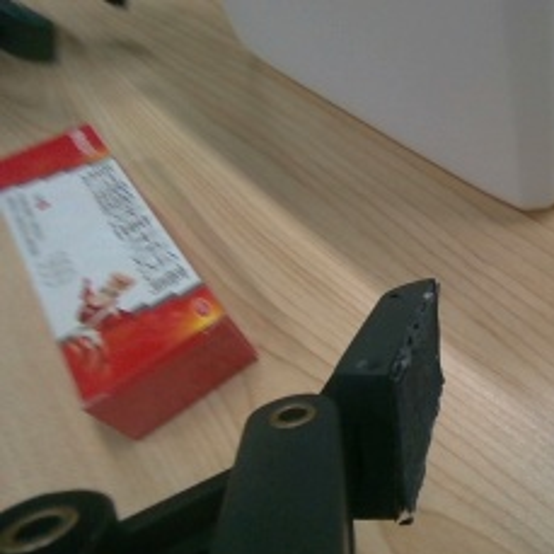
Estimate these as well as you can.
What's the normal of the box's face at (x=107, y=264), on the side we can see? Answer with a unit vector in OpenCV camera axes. [-0.39, -0.62, -0.68]
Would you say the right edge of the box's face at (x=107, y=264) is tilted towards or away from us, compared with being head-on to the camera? towards
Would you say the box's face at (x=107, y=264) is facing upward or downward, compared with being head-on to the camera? up
